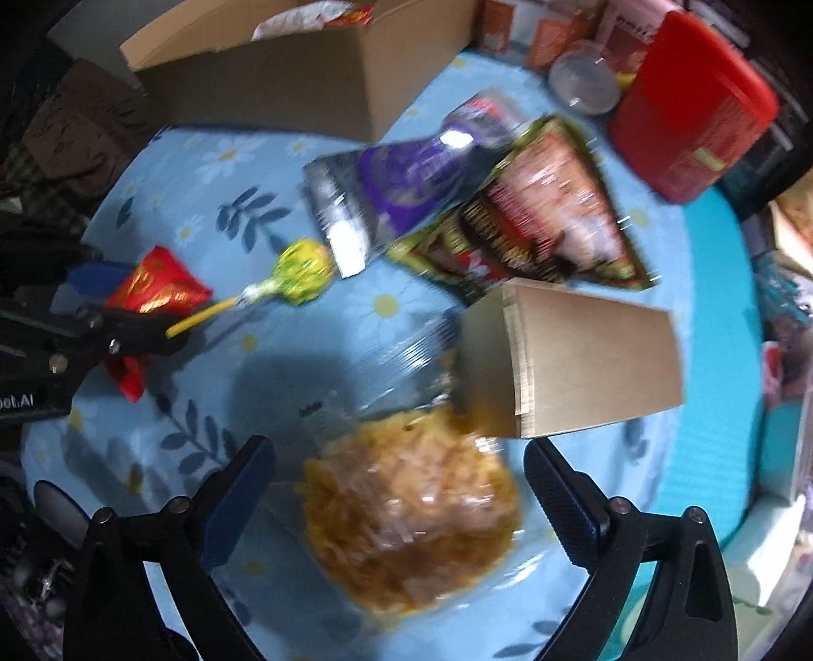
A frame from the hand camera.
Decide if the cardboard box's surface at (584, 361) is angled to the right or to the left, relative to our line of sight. right
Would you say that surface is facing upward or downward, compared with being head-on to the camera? up
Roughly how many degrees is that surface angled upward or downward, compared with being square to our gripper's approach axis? 28 deg up
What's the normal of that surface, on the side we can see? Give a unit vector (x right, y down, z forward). x=0.24, y=-0.26, z=-0.93
